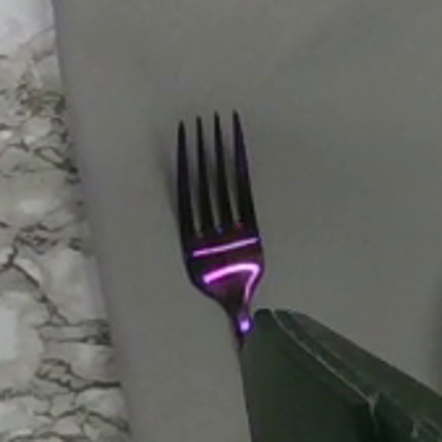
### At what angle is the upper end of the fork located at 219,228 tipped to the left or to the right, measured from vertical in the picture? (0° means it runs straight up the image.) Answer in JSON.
{"direction": "left", "degrees": 11}

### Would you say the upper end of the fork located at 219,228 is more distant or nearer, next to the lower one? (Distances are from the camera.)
nearer

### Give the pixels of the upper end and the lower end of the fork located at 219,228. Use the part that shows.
198,118 and 240,339

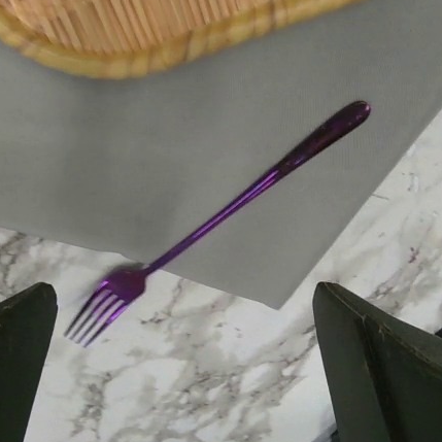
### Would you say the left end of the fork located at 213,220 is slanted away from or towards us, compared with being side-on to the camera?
away

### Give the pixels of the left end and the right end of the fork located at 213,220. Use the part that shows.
63,334 and 367,104

